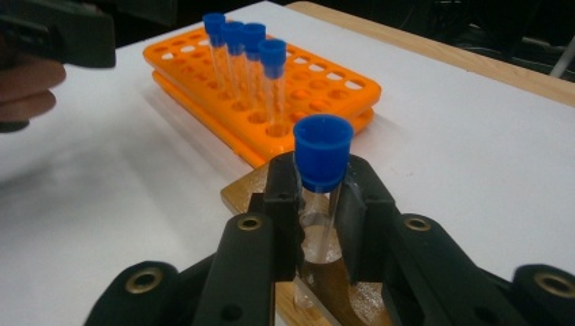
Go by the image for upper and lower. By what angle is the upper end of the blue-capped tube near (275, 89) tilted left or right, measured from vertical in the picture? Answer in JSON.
{"direction": "left", "degrees": 3}
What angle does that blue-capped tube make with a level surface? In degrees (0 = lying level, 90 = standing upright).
85°
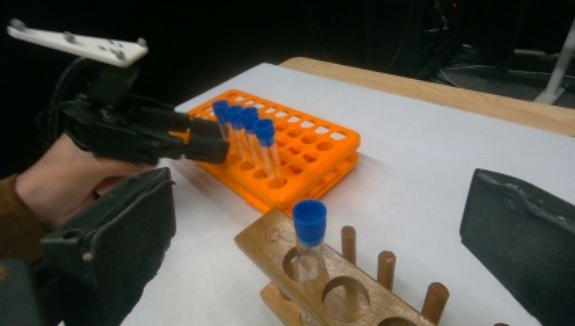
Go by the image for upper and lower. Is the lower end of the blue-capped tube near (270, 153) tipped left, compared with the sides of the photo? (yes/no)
no
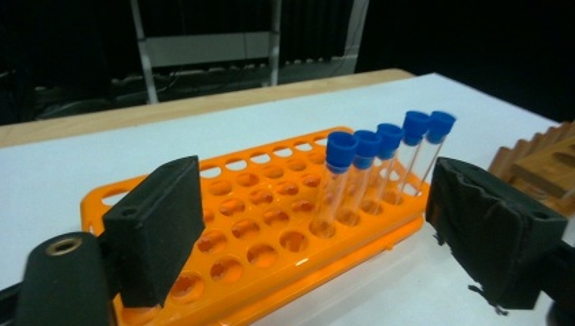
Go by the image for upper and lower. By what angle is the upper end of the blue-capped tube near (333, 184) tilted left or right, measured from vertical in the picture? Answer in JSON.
{"direction": "right", "degrees": 14}
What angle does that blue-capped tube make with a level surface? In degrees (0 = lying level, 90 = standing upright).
84°
